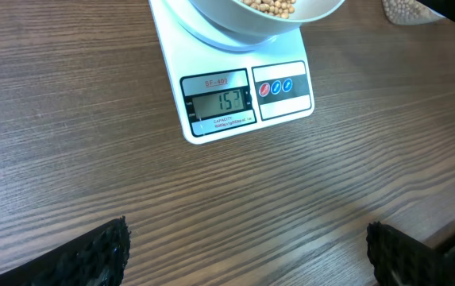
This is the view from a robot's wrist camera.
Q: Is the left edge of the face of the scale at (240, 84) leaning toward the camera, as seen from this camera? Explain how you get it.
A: Normal (right, down, forward): (0.34, 0.03, -0.94)
Result: yes
